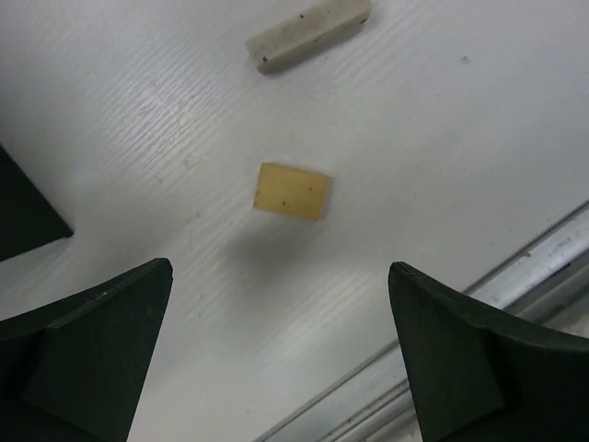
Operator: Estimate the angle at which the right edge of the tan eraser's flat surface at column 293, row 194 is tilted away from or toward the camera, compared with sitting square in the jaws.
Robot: 4 degrees toward the camera
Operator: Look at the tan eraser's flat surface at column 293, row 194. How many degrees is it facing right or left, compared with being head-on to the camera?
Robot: 3 degrees left
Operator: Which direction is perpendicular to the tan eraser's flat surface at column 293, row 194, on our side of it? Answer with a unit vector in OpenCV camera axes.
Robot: [-0.06, 0.17, -0.98]
